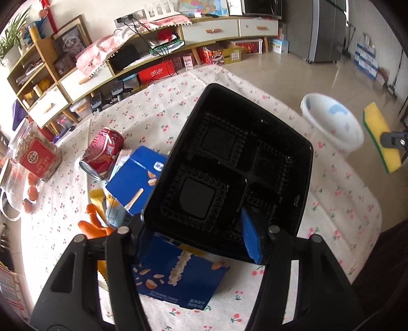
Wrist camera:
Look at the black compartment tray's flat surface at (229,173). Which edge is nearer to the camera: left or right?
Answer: left
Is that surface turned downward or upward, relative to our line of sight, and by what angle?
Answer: 7° up
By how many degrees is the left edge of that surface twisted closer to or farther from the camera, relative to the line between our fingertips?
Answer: 16° closer
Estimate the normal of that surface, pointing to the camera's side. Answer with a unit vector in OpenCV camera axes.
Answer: (0.32, -0.15, -0.93)
